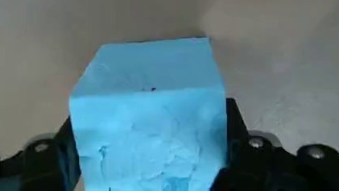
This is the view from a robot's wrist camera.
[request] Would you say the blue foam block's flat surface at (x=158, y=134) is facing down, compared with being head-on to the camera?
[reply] yes
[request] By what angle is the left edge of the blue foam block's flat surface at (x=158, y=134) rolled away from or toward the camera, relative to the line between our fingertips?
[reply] toward by 2°
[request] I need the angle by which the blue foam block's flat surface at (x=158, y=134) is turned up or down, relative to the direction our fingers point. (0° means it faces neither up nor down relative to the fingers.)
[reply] 0°
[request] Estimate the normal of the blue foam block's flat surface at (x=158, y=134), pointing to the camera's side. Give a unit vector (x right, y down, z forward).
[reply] x=0.01, y=0.41, z=-0.91
